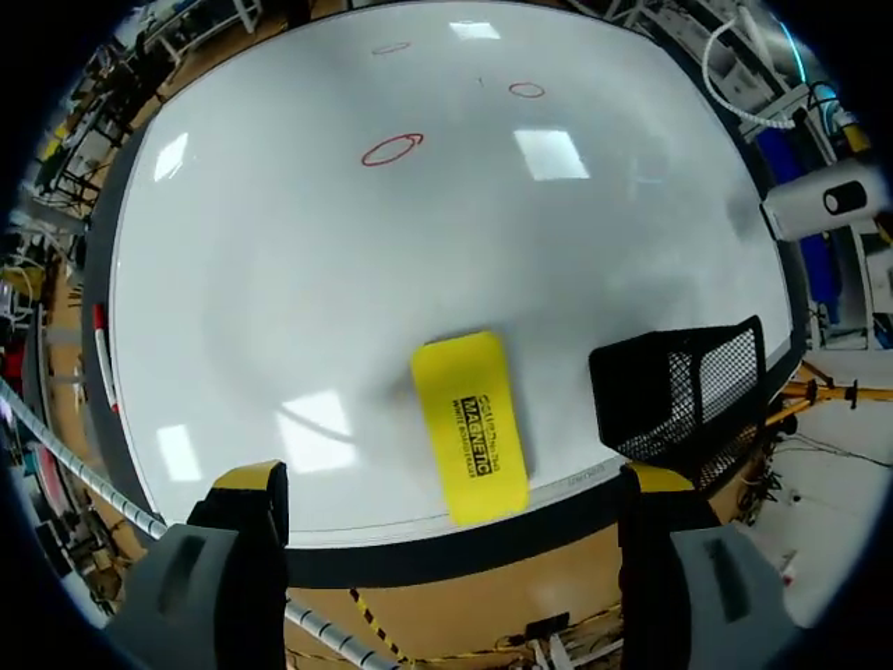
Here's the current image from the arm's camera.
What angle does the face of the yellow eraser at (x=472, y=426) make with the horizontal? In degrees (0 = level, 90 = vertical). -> 2°
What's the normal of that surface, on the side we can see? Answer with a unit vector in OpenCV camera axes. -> (0.01, -0.04, -1.00)
